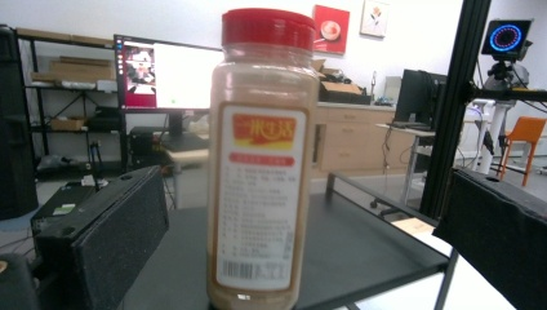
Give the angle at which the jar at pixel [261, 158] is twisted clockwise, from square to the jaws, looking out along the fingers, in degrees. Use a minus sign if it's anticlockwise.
5

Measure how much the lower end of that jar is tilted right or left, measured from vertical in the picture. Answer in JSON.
{"direction": "left", "degrees": 5}

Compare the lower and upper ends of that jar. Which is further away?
The lower end

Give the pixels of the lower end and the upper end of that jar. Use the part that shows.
[249, 309] and [274, 9]

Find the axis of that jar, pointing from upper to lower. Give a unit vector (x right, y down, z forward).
[-0.09, 0.99, 0.13]

